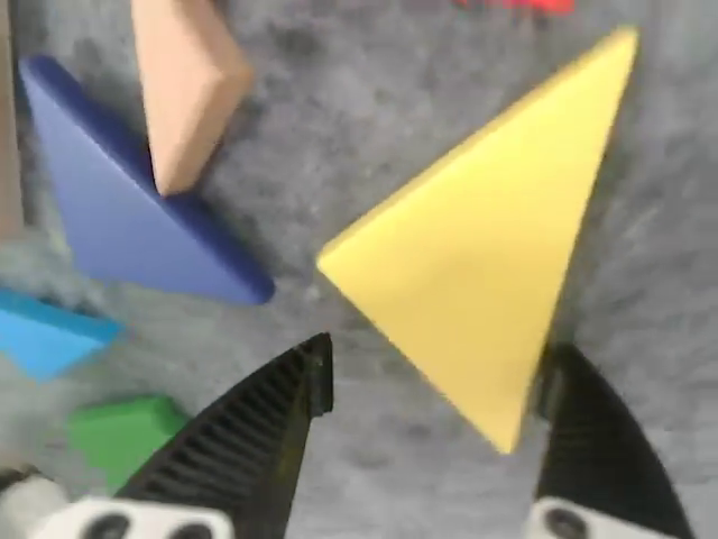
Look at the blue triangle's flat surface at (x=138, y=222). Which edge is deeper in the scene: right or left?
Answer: Left.
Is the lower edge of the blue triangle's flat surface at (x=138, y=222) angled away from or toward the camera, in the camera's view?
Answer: Away.
